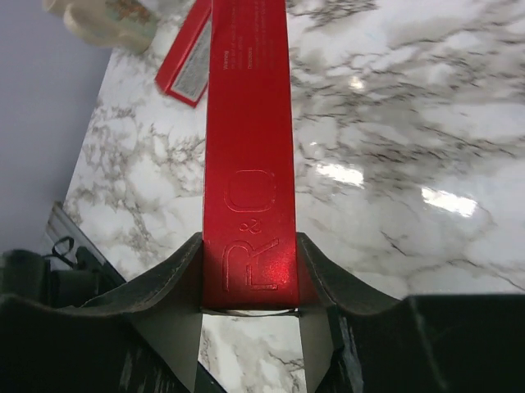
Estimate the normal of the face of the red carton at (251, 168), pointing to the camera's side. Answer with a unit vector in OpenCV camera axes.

[-0.04, -0.29, -0.96]

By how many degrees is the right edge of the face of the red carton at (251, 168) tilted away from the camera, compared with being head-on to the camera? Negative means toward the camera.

-4

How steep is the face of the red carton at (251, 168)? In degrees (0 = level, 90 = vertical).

37 degrees

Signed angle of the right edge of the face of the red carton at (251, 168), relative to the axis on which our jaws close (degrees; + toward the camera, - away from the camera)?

1

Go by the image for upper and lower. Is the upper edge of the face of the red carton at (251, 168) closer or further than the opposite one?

further

